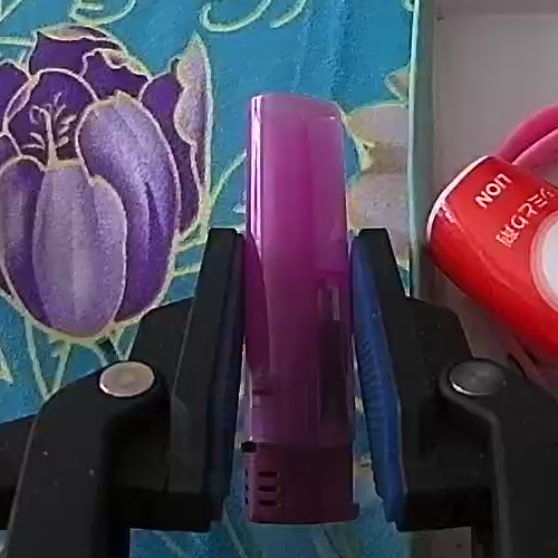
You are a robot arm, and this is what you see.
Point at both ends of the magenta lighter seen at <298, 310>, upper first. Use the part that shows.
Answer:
<296, 94> and <299, 524>
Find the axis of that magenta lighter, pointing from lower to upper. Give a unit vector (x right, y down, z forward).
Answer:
x=0.01, y=-0.96, z=0.28
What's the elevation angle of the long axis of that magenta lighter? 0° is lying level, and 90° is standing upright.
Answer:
1 degree
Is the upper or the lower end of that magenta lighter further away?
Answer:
Upper
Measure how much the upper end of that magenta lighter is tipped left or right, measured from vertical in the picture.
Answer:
0 degrees
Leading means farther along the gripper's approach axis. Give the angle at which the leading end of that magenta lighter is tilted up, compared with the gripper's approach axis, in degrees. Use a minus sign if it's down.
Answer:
42
